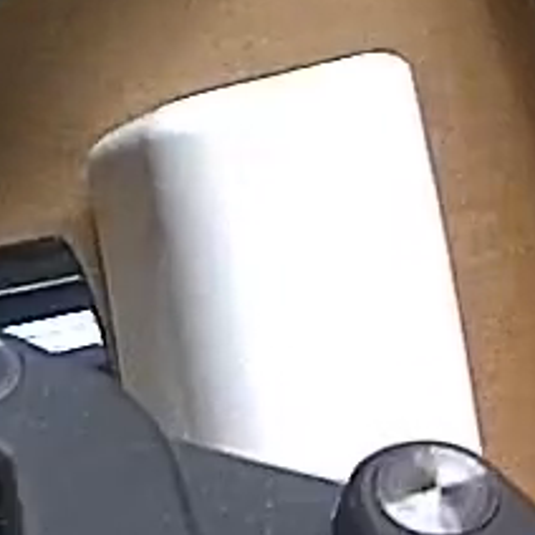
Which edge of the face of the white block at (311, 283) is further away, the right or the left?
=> the right edge
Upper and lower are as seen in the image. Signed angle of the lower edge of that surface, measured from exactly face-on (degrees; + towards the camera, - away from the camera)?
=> 5
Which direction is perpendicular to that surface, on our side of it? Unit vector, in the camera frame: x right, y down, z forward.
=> [0.35, -0.09, -0.93]
